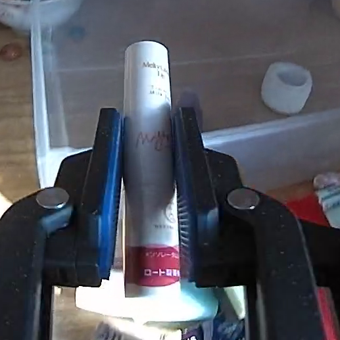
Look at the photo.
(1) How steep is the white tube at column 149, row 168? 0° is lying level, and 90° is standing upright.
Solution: 19°
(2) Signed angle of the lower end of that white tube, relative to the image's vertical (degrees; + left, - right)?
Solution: -1
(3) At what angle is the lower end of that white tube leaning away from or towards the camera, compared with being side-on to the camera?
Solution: 18° towards
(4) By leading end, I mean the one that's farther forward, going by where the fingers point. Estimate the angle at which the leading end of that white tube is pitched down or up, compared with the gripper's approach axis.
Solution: 38° up
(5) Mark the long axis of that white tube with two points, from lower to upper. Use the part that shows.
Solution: column 152, row 294 and column 147, row 41
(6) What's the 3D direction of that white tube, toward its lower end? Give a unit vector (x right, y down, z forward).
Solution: (0.04, 0.96, -0.27)
